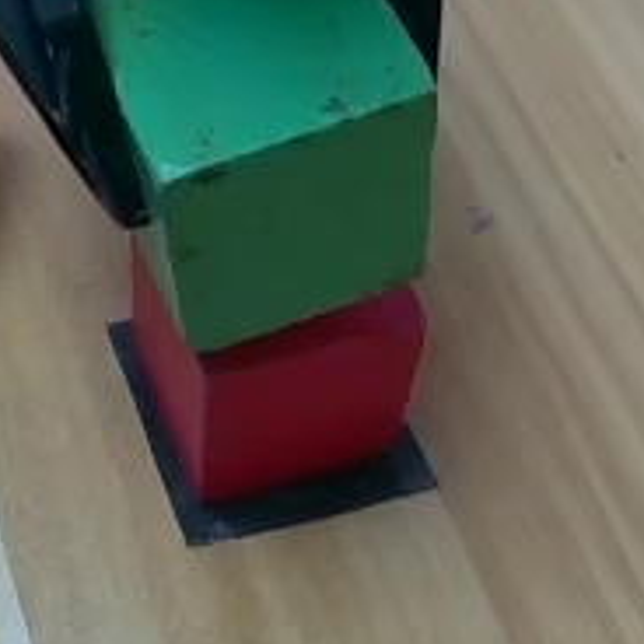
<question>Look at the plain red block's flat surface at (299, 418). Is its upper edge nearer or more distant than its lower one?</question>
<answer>Nearer.</answer>
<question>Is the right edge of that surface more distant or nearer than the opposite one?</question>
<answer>More distant.</answer>
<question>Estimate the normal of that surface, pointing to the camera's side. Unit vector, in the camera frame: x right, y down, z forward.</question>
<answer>(0.36, 0.73, -0.57)</answer>
